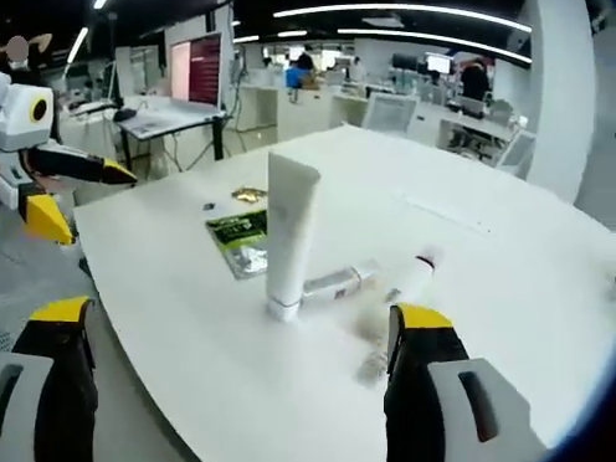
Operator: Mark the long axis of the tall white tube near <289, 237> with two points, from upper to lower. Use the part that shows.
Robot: <293, 152> and <280, 320>
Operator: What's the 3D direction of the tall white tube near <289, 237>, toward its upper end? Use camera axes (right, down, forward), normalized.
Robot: [0.09, -0.84, -0.53]
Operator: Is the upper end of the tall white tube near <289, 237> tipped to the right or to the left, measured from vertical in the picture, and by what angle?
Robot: 4° to the right
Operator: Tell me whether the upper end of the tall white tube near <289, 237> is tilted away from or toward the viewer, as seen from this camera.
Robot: toward the viewer
